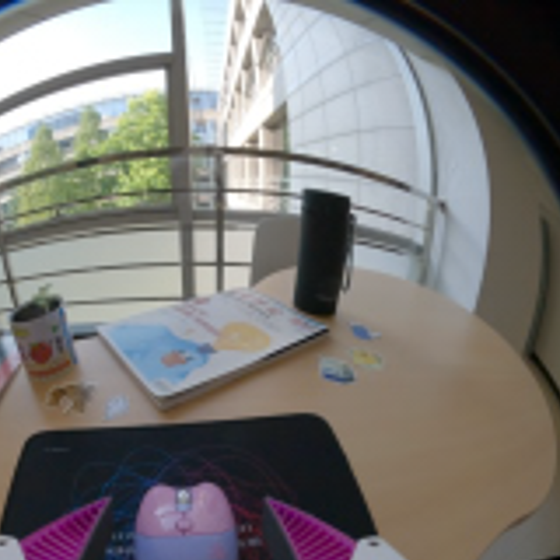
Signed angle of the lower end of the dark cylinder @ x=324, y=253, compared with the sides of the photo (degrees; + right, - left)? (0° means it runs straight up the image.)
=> -8
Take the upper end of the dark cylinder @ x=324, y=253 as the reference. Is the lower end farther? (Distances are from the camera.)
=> Yep
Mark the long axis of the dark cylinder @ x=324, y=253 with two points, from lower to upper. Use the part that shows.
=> x=314, y=314 and x=330, y=193
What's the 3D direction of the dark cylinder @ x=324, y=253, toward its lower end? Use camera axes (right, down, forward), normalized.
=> x=-0.13, y=0.95, z=0.27
